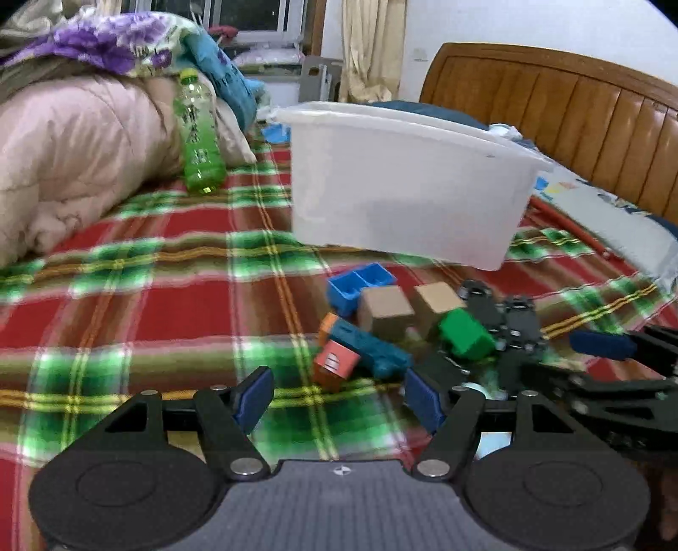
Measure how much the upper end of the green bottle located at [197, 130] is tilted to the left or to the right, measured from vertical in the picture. left by 9 deg
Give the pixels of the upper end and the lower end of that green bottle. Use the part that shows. [190, 68] and [209, 193]
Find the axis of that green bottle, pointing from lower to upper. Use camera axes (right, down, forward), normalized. (-0.22, -0.96, -0.14)
